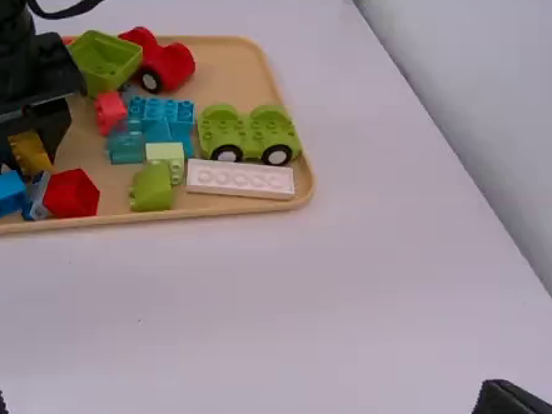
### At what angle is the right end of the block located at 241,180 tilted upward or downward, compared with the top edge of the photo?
5° downward.

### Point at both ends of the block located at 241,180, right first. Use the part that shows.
295,185 and 187,175

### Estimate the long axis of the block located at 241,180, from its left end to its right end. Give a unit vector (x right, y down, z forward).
x=0.98, y=0.09, z=0.16

